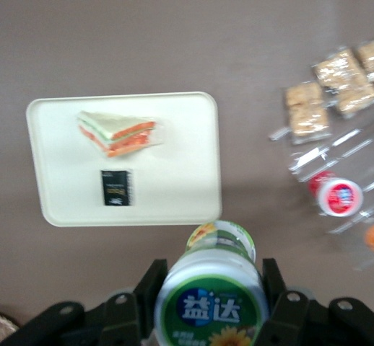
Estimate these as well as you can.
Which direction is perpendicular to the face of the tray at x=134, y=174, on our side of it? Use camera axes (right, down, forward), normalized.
x=-0.21, y=0.17, z=-0.96

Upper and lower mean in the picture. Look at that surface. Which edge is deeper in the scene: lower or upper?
Lower.

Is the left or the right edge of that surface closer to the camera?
Right.

